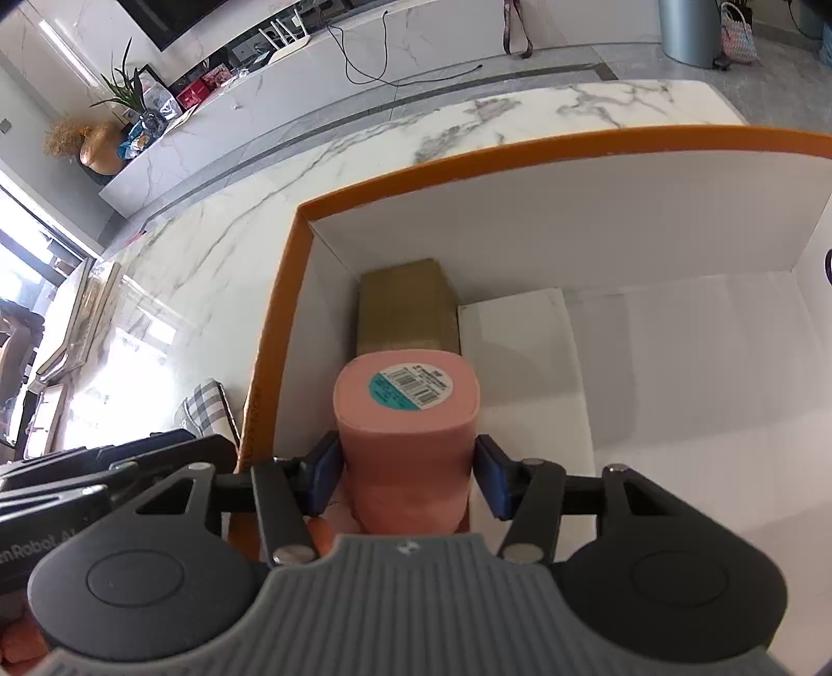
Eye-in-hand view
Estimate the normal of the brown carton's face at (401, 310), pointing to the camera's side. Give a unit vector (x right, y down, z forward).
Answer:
(-0.27, -0.44, -0.85)
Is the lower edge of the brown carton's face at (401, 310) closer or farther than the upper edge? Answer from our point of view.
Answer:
Closer.
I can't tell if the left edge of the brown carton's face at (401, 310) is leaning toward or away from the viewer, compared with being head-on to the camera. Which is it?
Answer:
Away from the viewer.
